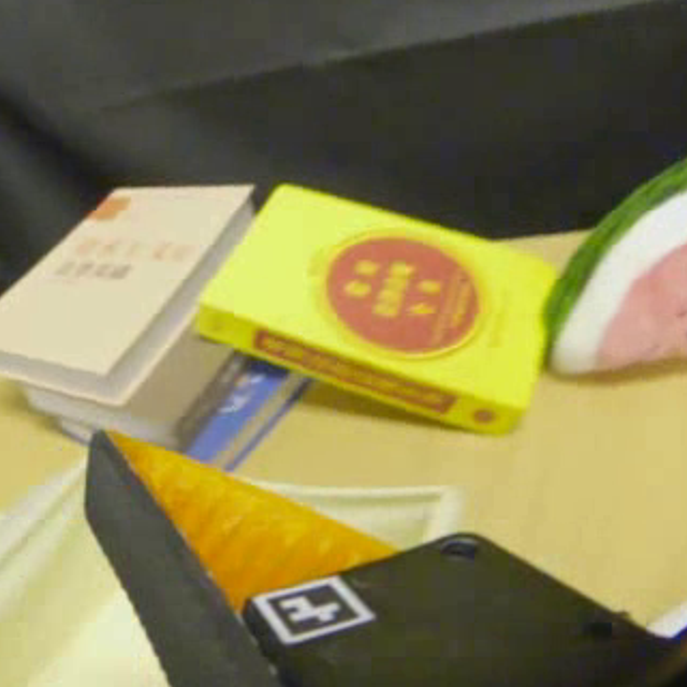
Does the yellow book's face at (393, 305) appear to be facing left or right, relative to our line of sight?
right

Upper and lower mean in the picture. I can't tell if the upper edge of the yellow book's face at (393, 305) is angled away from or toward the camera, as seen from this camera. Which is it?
away

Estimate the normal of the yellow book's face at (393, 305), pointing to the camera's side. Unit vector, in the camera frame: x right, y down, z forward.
[0.19, -0.58, -0.79]

